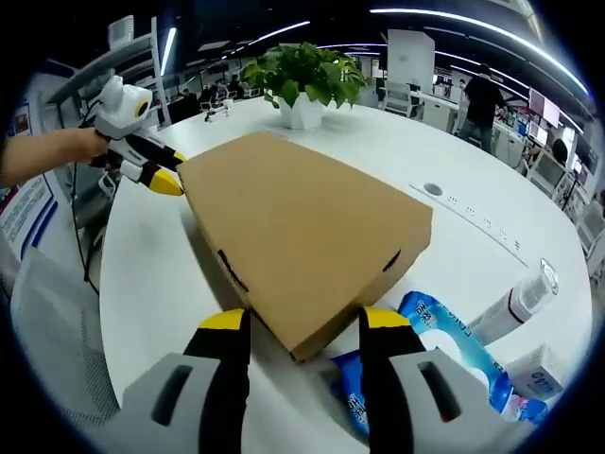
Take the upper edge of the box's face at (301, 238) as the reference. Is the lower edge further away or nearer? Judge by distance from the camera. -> Nearer
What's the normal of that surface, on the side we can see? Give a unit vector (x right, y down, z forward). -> (-0.08, -0.71, -0.70)
